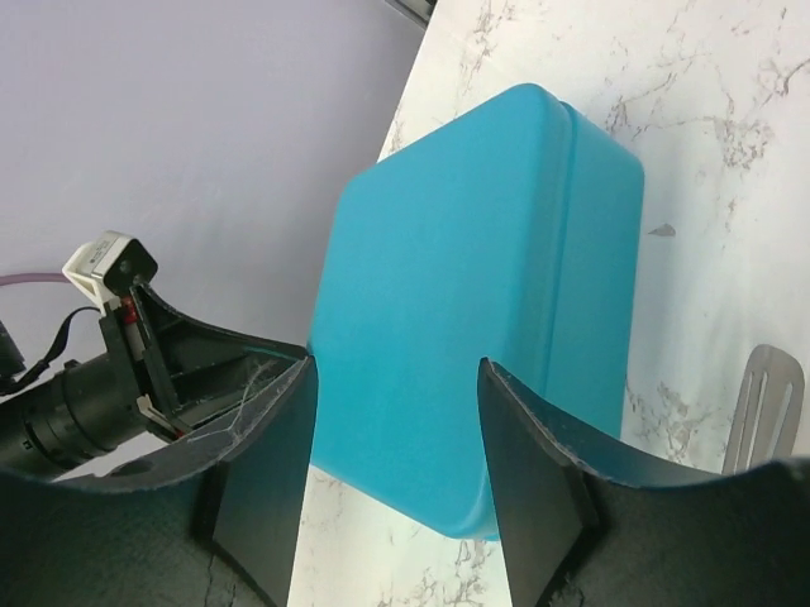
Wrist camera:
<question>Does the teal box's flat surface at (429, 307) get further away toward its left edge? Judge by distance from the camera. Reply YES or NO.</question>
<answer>YES</answer>
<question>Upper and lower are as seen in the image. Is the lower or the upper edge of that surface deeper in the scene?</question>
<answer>upper</answer>
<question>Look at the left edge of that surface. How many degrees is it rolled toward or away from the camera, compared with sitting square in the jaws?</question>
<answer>53° away</answer>
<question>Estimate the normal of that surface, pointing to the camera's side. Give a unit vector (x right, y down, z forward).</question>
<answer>x=-0.80, y=-0.23, z=-0.56</answer>
